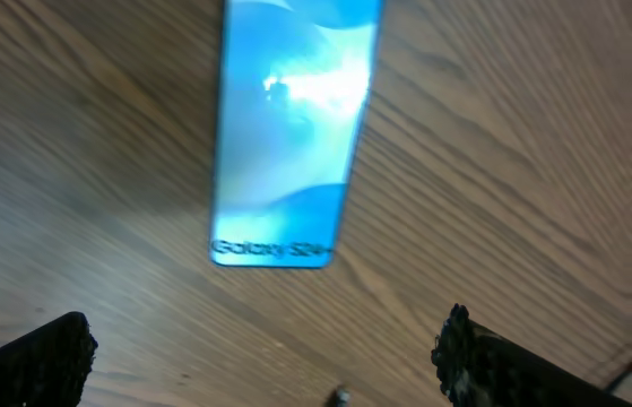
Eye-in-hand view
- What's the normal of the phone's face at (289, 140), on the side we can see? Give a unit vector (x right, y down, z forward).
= (0.23, 0.40, -0.89)
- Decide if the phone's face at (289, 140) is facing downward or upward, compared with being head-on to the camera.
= Down.
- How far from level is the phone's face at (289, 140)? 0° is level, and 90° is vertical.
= 1 deg.
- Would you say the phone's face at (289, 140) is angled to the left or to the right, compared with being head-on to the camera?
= Right.
